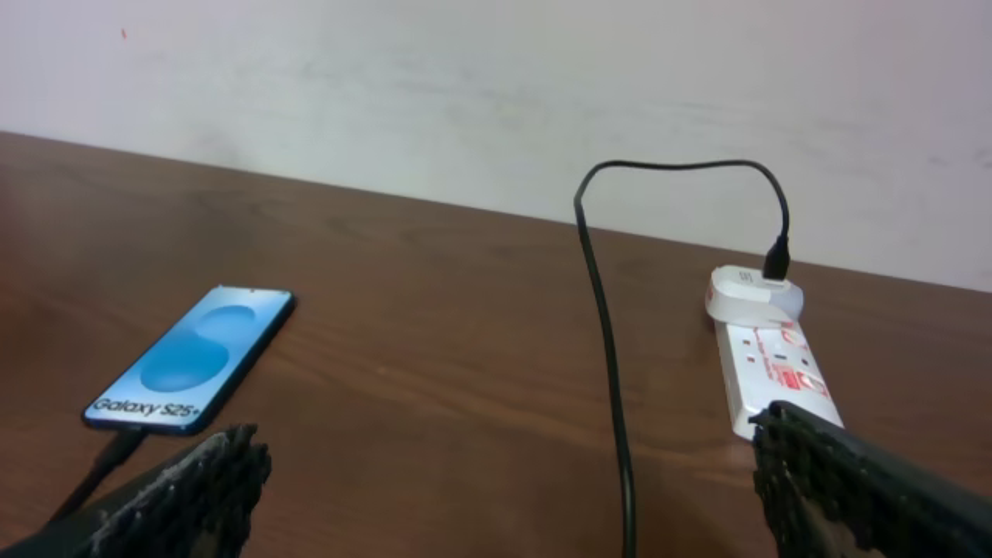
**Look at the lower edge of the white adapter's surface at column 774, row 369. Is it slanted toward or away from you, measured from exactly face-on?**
toward

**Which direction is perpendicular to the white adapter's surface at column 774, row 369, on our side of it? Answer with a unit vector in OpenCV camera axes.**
[0.02, -0.87, -0.50]

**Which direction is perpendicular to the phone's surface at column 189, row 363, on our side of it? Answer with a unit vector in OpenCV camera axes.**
[0.04, -0.86, -0.51]

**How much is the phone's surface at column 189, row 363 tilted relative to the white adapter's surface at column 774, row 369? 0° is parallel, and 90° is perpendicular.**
2 degrees

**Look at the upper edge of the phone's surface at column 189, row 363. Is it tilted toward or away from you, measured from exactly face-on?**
away

